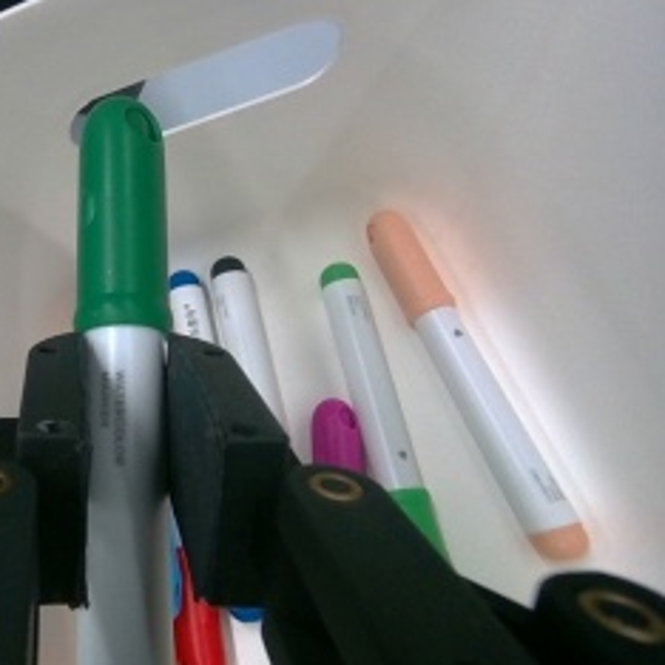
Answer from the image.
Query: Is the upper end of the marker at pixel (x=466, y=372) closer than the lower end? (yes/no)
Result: no
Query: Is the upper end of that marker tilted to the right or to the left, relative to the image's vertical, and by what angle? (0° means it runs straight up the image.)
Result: left by 29 degrees
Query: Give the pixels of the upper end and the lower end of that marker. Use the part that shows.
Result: (x=377, y=215) and (x=571, y=557)
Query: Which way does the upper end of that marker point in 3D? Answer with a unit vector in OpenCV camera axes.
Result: (-0.39, -0.87, 0.29)
